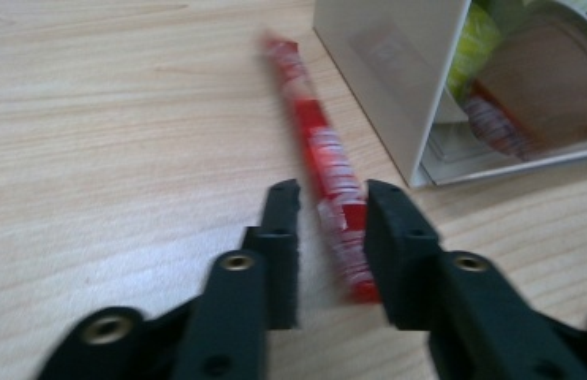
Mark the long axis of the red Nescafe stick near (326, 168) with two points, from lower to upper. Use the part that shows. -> (369, 303) and (282, 30)
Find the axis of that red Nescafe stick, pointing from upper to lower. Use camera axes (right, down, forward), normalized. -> x=0.21, y=0.84, z=-0.50
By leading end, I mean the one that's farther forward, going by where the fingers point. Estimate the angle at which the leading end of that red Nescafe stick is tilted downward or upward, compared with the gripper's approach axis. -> Up by 41°.
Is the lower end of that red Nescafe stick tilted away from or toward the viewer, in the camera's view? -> Toward.
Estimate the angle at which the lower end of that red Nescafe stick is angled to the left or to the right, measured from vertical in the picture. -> Right by 18°.
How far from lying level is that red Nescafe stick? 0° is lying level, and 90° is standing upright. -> 1°.
